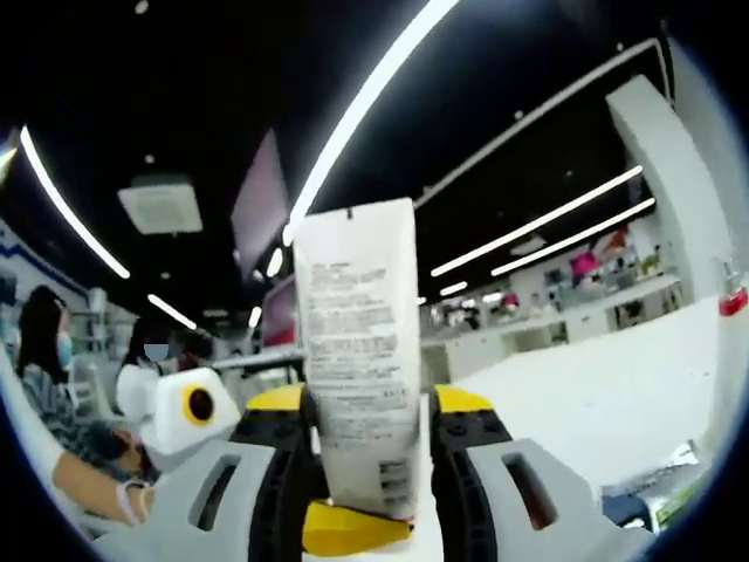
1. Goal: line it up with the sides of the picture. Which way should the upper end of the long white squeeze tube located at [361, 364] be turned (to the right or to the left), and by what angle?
Turn it 6 degrees right
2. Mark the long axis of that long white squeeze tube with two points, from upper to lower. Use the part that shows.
[347, 201] and [381, 522]
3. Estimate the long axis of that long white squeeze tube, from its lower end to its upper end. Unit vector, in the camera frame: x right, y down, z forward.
(-0.10, -0.99, 0.08)
